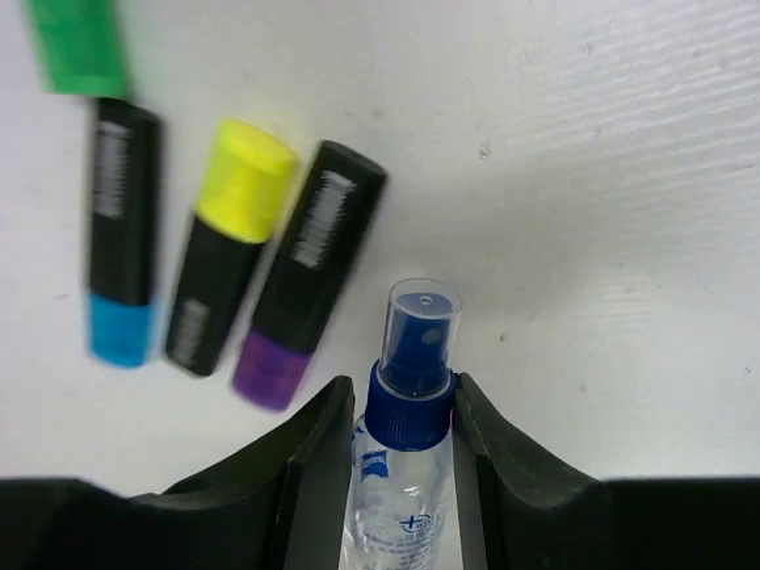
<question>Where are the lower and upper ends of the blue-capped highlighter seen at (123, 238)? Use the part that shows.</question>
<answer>(114, 367) and (134, 104)</answer>
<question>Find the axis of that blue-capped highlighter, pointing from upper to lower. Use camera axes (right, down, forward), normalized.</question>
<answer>(-0.30, 0.85, 0.43)</answer>
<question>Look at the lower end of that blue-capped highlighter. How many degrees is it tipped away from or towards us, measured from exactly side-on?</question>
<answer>28 deg away from us</answer>
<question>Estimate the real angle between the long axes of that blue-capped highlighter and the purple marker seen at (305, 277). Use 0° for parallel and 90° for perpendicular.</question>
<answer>7 deg</answer>
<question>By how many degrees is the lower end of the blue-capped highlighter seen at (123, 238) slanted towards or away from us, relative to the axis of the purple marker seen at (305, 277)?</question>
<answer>4 deg towards us</answer>
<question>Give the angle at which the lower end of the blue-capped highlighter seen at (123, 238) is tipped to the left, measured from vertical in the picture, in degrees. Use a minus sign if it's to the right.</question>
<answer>4</answer>
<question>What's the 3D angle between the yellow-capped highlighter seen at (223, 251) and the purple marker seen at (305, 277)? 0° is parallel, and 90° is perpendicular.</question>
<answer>5 deg</answer>
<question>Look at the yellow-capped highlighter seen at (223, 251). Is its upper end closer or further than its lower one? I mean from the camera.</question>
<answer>closer</answer>
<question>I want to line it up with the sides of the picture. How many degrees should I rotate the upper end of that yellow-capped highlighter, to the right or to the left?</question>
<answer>turn it 17 deg to the left</answer>
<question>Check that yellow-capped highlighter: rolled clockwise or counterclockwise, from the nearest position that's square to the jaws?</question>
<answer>clockwise</answer>
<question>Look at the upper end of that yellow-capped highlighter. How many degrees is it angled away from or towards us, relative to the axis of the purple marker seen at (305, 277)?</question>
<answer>5 deg towards us</answer>
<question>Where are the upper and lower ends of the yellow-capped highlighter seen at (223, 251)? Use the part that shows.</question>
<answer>(261, 130) and (186, 372)</answer>
